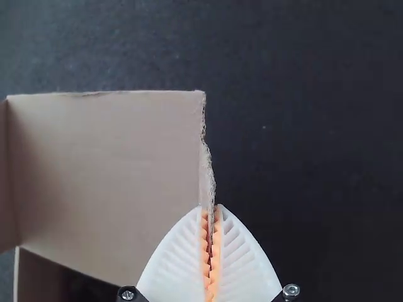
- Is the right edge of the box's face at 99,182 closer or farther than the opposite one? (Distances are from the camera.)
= Closer
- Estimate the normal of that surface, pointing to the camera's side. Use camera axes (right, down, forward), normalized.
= [-0.30, 0.06, -0.95]
